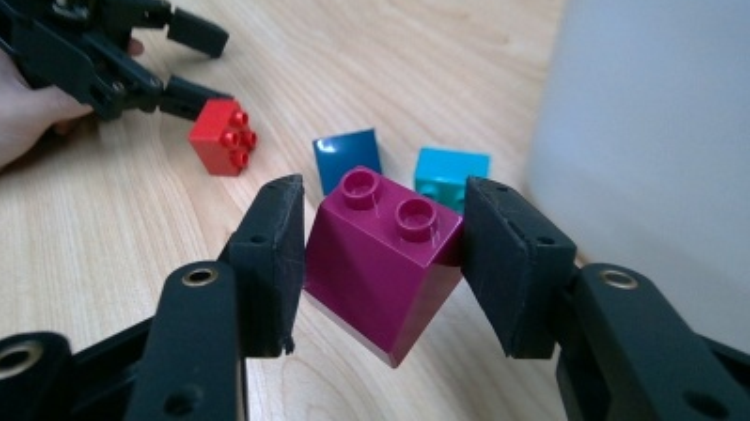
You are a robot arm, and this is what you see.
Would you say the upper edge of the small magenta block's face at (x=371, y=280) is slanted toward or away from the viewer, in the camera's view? toward
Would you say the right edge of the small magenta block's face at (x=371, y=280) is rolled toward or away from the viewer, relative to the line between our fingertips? toward
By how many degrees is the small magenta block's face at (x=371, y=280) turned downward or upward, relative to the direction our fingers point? 3° up
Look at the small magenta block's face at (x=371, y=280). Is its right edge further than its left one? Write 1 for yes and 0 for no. 0
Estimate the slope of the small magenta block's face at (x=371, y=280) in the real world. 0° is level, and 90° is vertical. 54°
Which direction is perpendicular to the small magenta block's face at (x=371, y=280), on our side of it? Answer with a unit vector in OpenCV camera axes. (-0.48, 0.25, -0.84)
